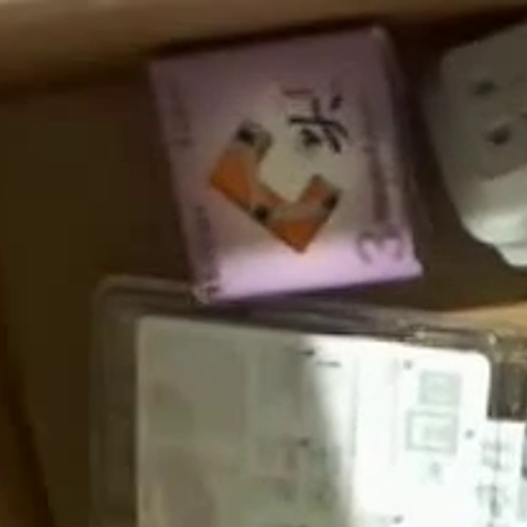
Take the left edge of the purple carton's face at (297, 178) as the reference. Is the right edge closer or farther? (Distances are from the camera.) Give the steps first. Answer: Normal (right, down, forward): [-0.16, 0.09, -0.98]
Result: Closer
